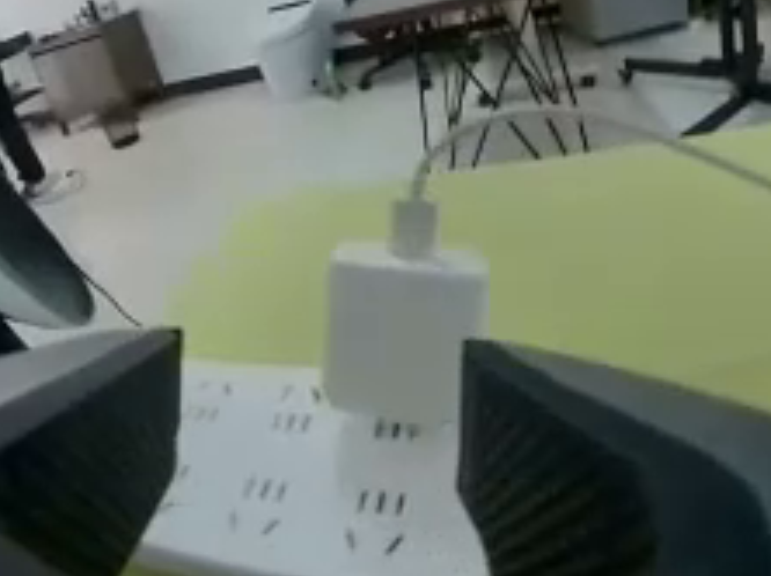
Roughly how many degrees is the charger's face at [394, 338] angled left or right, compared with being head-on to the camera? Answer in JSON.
{"direction": "left", "degrees": 10}
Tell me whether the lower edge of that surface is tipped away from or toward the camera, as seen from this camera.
Away.
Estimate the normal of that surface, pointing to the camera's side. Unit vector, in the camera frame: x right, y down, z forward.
(-0.17, 0.30, -0.94)
